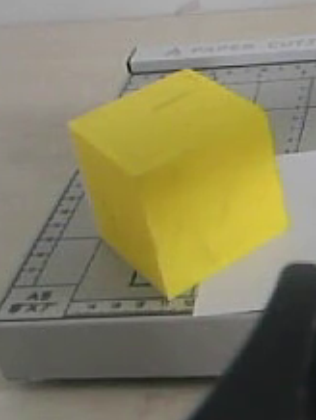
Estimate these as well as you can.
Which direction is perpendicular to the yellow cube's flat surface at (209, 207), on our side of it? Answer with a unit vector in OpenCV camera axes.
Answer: (0.48, 0.44, -0.76)
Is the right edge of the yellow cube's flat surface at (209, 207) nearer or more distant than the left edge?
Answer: more distant
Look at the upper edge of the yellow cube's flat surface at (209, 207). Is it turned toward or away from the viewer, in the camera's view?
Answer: toward the viewer
